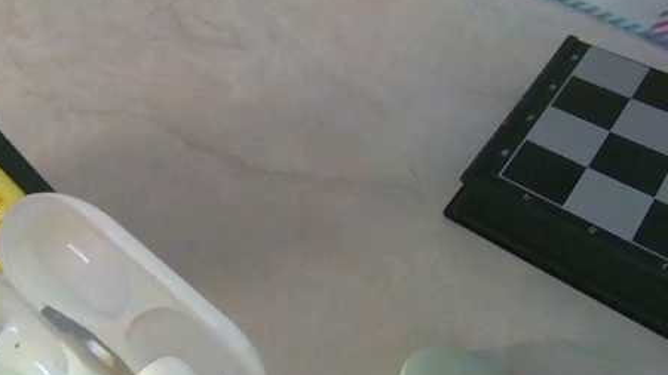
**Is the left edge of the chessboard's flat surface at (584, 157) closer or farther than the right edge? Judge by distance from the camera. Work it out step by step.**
Normal (right, down, forward): (0.13, -0.60, -0.79)
Result: Closer

